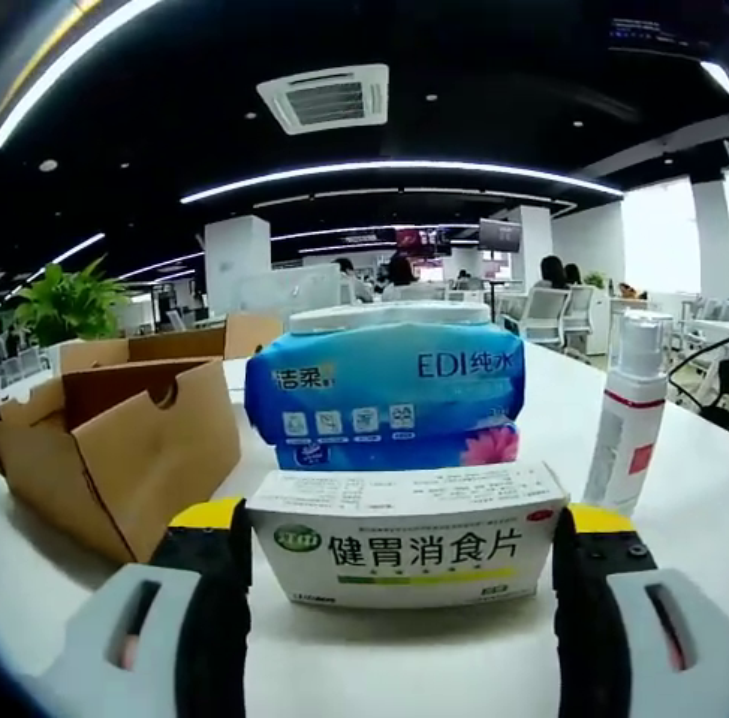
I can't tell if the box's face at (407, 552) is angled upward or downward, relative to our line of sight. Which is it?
Downward.

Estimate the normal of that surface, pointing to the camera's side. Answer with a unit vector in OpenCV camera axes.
x=-0.12, y=0.24, z=-0.96

